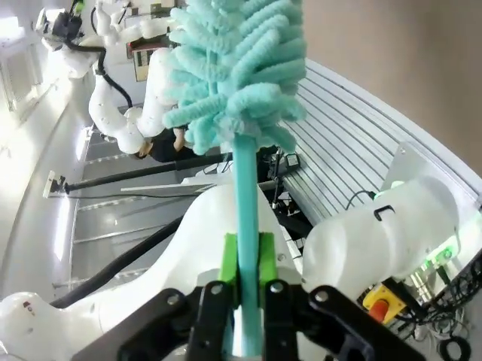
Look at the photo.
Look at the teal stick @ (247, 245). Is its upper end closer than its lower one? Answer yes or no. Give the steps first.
Ends: upper (243, 134); lower (251, 356)
Axis, lower to upper (right, down, forward): [-0.04, -0.99, -0.10]
Result: yes
